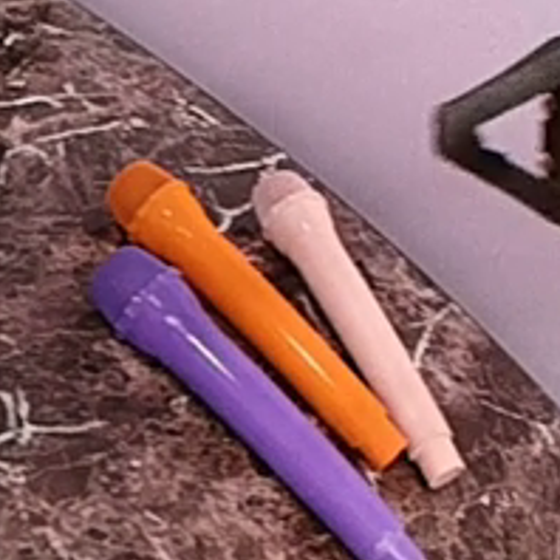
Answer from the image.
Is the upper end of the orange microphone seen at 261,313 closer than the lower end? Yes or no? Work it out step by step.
Ends: upper 120,173; lower 393,461
Axis, lower to upper (right, down, forward): [-0.70, -0.70, 0.15]
Result: No.
